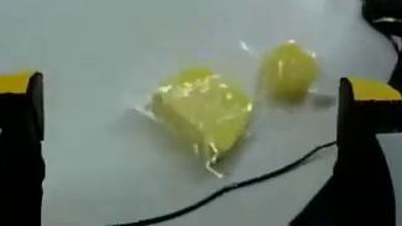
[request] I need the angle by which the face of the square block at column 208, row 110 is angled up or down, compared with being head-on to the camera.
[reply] up by 32 degrees
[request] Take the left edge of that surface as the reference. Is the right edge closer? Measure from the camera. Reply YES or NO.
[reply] NO
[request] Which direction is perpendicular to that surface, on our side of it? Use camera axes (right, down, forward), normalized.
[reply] x=0.37, y=-0.48, z=-0.80
